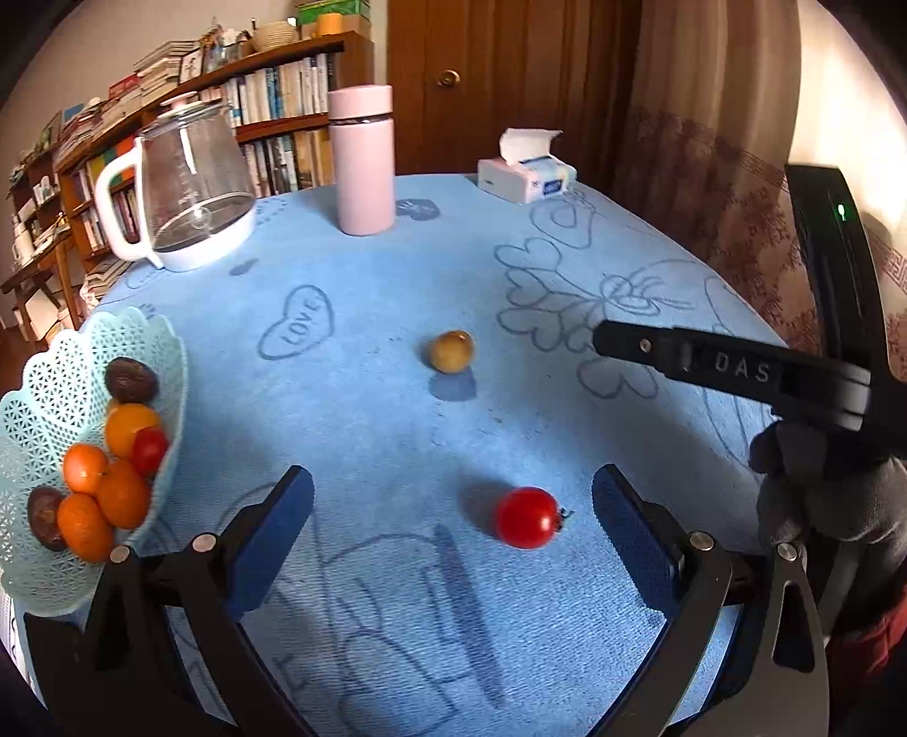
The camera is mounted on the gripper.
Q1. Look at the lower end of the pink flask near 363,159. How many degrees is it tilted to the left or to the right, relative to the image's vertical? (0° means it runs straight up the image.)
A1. 4° right

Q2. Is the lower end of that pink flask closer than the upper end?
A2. no

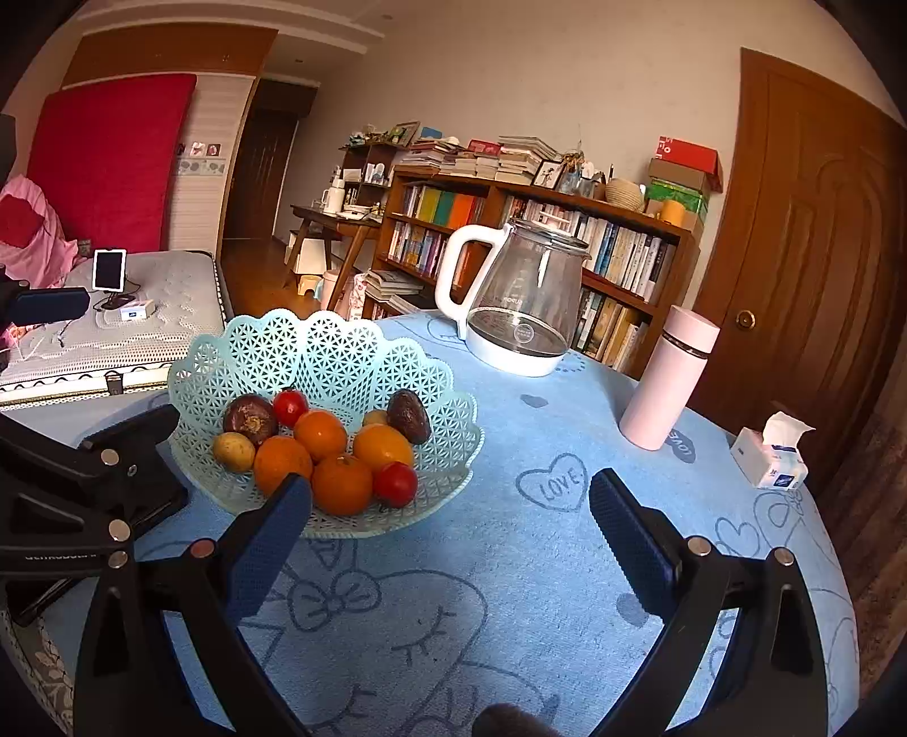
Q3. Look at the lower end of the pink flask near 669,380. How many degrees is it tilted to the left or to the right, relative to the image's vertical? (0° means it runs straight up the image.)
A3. 26° left

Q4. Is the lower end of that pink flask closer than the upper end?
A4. no

